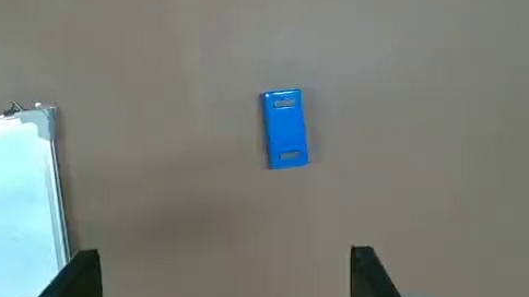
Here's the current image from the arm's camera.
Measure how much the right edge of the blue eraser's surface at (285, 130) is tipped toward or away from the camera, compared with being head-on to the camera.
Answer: 6° away from the camera
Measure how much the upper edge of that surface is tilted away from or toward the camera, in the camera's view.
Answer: 5° toward the camera
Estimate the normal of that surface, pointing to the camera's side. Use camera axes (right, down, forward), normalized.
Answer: x=0.06, y=0.12, z=-0.99
